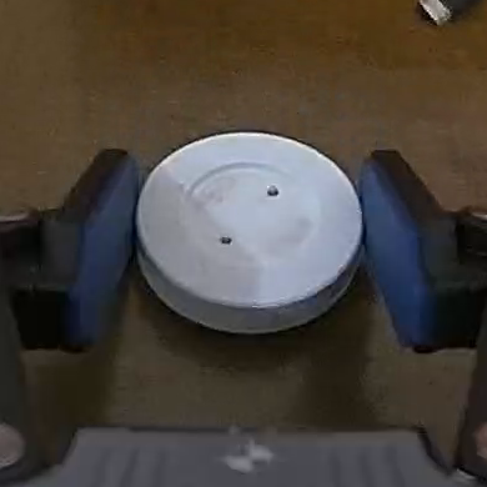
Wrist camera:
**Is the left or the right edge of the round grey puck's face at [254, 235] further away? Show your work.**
Normal (right, down, forward): (0.12, -0.45, -0.89)
Result: right

